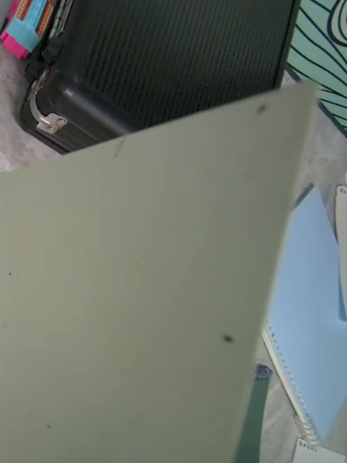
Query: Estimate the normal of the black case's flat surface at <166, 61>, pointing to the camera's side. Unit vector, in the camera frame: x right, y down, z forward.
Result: (0.80, -0.06, -0.60)
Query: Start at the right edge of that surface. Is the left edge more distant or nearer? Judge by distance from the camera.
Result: Nearer.
